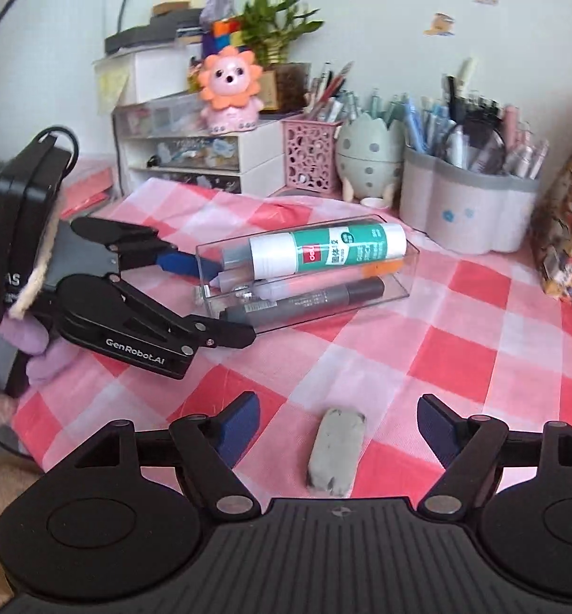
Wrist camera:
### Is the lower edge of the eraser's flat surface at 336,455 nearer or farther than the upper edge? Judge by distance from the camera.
Nearer.

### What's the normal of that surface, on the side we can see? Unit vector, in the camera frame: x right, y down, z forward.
[-0.08, -0.77, -0.64]

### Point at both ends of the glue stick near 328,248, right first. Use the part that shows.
406,238 and 251,259

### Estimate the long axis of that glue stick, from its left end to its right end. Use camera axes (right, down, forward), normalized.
[0.98, -0.17, 0.11]

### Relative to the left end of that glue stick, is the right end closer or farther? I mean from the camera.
Farther.

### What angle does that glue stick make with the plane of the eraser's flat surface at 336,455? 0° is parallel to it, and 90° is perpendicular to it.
1 degree.

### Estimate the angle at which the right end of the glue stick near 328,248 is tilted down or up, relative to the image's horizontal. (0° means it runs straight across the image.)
Up by 8 degrees.

